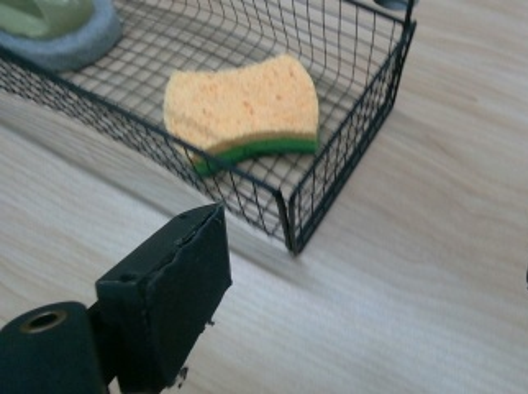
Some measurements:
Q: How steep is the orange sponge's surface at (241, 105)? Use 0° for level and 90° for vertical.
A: 1°
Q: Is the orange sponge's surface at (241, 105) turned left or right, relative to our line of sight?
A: left
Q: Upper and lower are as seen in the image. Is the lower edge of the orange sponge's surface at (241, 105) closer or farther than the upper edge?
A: closer
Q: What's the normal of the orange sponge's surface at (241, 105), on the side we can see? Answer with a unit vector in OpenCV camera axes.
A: x=-0.13, y=-0.47, z=-0.87
